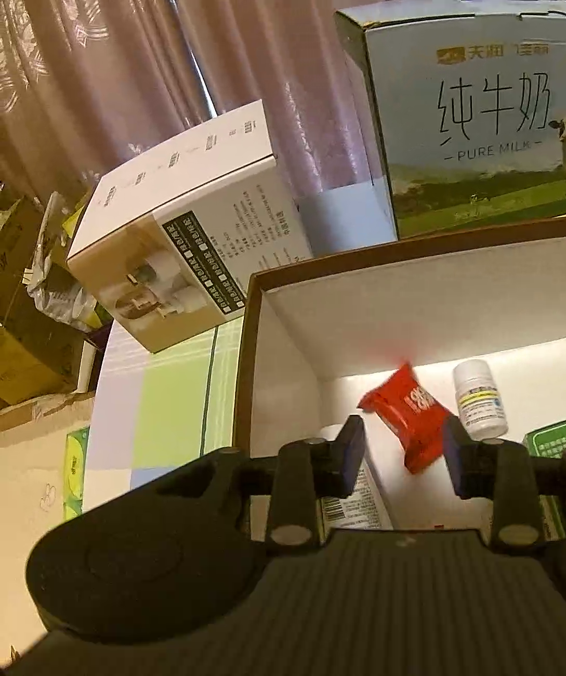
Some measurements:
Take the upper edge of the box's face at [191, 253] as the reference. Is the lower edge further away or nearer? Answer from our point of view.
Further away
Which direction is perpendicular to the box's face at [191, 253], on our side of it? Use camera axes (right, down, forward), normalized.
(0.16, 0.77, -0.62)
